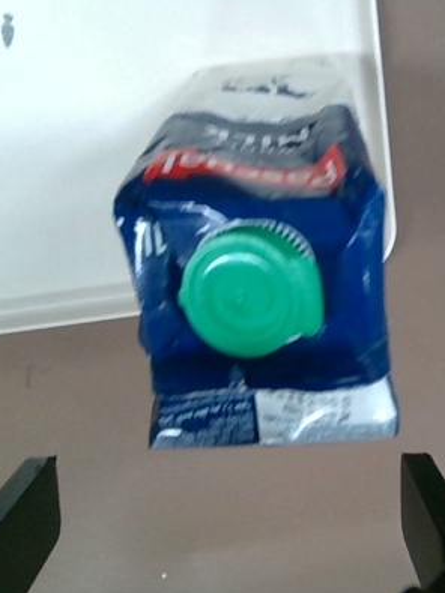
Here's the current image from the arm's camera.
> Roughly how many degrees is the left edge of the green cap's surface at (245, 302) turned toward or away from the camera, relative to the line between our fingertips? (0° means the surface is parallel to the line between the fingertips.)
4° away
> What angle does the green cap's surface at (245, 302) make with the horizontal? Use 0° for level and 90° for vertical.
11°
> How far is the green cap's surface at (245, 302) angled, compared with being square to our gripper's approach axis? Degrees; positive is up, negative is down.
-7
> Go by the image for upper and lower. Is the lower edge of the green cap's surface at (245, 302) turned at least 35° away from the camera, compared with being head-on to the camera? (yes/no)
No
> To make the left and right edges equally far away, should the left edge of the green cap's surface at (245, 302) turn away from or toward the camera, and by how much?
Turn it 6° toward the camera
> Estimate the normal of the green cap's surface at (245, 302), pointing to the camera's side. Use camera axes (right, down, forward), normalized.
[-0.14, 0.32, -0.94]
